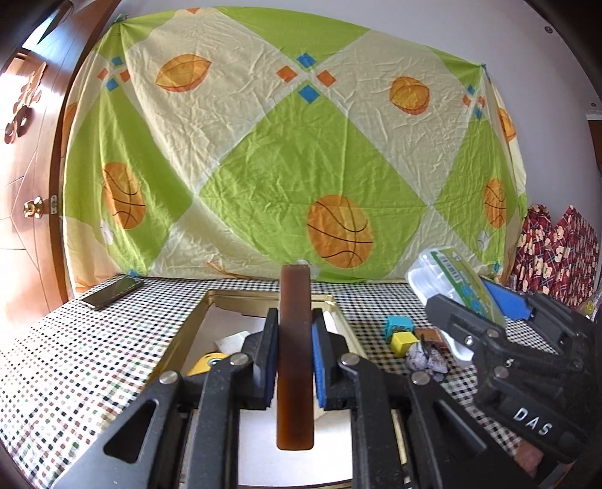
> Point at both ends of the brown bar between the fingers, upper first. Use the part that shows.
(295, 265) and (291, 450)
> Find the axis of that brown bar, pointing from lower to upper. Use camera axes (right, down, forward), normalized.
[0.01, -0.83, 0.56]
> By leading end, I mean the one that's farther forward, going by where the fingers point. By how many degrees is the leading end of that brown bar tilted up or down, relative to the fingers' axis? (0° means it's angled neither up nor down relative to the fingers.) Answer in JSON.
{"direction": "up", "degrees": 44}
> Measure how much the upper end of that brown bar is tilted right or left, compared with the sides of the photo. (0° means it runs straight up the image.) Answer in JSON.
{"direction": "right", "degrees": 1}
